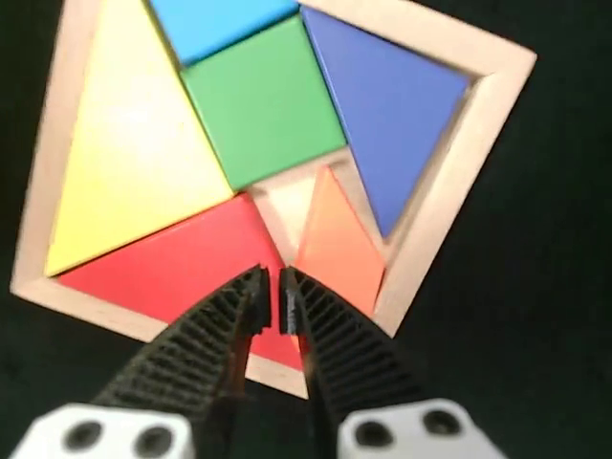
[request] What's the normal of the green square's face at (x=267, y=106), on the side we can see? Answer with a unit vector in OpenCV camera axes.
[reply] [-0.05, 0.31, -0.95]
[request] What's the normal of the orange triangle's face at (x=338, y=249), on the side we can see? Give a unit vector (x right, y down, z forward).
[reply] [-0.06, 0.31, -0.95]
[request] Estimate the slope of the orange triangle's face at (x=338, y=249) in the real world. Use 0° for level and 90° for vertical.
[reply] 2 deg.
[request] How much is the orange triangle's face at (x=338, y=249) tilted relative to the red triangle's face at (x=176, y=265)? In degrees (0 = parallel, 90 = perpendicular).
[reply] 1 deg.
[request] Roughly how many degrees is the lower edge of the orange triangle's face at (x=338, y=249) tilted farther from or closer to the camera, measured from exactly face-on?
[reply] Farther from the camera by 20 deg.
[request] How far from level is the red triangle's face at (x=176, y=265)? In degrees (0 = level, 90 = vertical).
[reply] 1 deg.
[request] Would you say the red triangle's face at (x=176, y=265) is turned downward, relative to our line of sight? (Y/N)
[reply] Y
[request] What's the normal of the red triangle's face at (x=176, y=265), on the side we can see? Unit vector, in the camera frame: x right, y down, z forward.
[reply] [-0.05, 0.32, -0.94]
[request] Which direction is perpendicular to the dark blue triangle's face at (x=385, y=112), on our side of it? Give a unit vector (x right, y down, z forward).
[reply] [-0.06, 0.32, -0.94]
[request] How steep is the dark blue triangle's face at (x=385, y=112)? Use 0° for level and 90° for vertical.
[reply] 2 deg.
